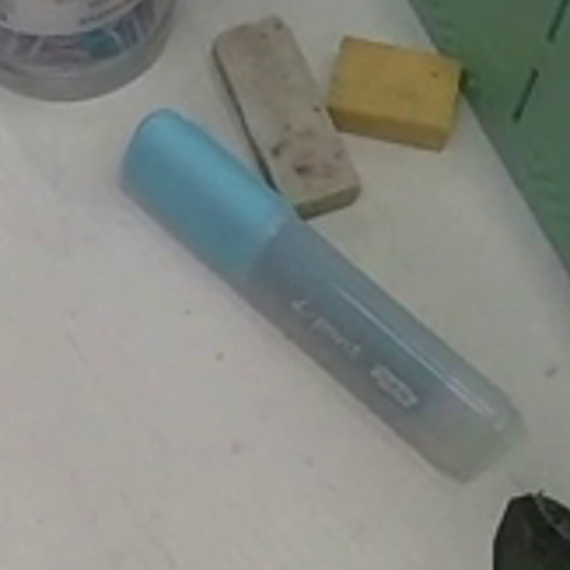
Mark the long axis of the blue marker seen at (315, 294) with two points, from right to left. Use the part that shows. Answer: (498, 456) and (132, 134)
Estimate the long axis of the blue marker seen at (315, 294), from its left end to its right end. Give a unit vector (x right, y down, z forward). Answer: [0.73, 0.65, -0.21]
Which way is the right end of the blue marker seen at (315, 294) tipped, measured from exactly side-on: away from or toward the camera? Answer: toward
